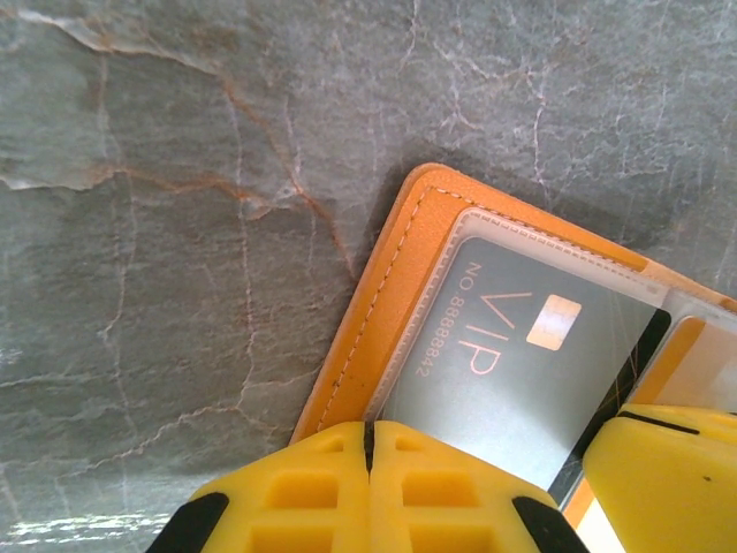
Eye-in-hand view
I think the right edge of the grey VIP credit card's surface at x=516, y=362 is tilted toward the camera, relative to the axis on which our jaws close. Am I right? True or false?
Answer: False
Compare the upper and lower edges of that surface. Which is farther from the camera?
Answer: The lower edge
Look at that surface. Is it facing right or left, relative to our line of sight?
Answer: Right
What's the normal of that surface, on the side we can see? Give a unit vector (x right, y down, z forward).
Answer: x=0.21, y=0.31, z=-0.92
